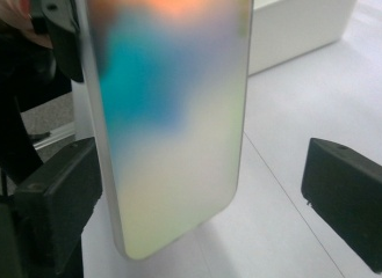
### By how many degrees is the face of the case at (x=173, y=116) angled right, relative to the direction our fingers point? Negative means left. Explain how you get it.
Normal (right, down, forward): x=0.60, y=0.30, z=-0.74
Fingers: x=-0.05, y=-0.31, z=0.95
Result: 34

